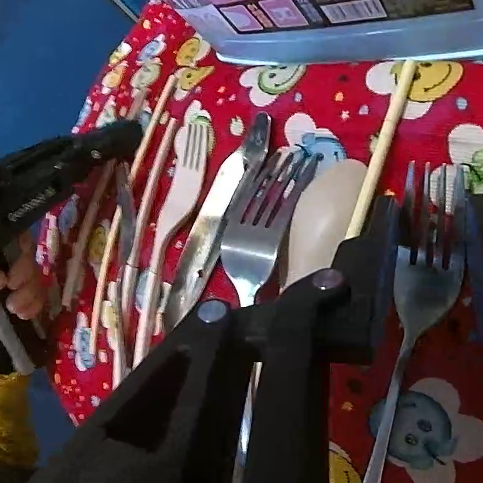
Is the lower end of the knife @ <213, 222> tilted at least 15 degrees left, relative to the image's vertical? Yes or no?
yes

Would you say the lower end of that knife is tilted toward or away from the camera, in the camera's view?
away

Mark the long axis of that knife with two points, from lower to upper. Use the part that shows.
<168, 332> and <269, 115>

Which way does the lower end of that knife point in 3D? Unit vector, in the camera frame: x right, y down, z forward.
[-0.44, 0.87, 0.22]

